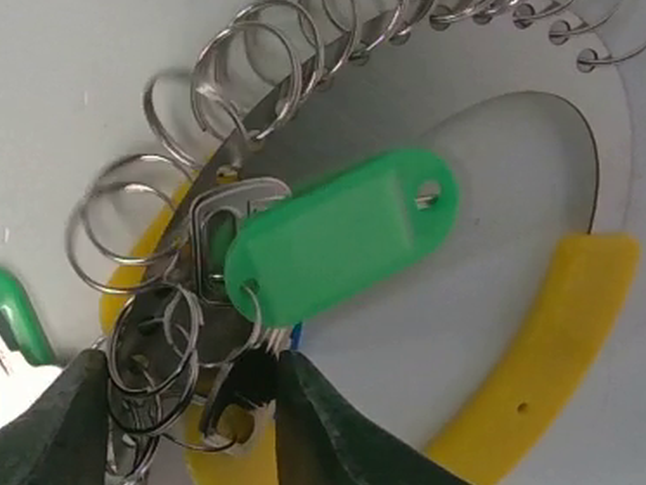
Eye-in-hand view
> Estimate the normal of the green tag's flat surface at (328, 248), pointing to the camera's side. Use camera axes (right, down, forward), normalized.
[0.29, 0.13, -0.95]
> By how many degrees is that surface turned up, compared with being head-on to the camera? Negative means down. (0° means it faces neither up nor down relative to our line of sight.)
-8
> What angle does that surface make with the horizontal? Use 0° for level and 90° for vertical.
7 deg
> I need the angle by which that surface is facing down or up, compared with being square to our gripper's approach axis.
40 deg up
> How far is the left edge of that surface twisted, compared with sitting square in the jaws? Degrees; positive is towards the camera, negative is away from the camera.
8
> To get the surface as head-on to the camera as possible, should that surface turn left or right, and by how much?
turn it 18 deg left
